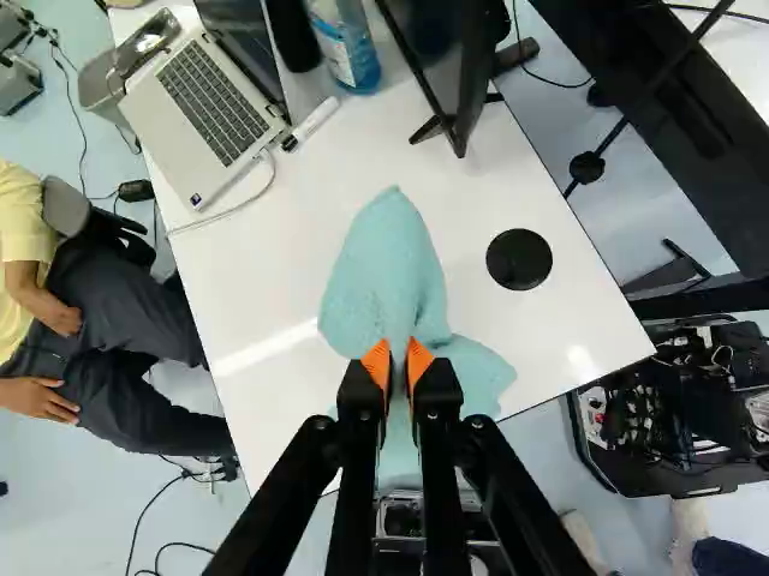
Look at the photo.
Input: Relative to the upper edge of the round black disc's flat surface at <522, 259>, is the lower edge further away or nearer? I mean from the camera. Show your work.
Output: Normal (right, down, forward): [-0.18, -0.16, -0.97]
Result: Nearer
